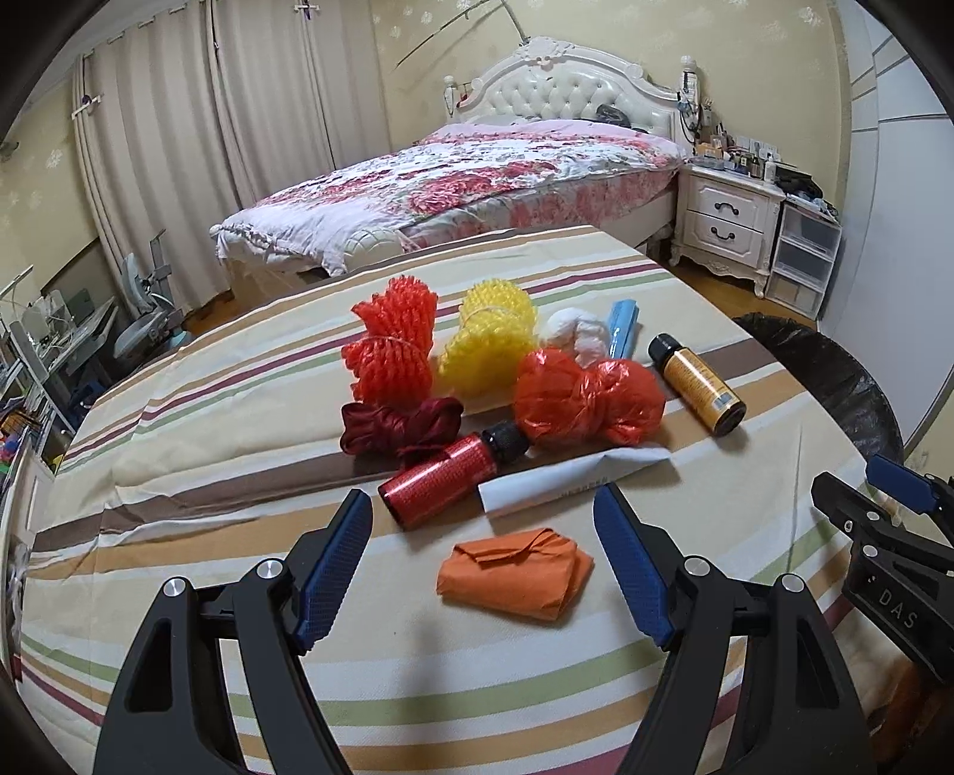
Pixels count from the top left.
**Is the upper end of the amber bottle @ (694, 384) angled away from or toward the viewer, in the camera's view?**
Away.

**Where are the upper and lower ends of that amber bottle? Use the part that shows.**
(652, 340) and (733, 430)

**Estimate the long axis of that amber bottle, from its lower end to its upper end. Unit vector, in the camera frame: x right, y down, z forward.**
(-0.25, -0.64, 0.73)

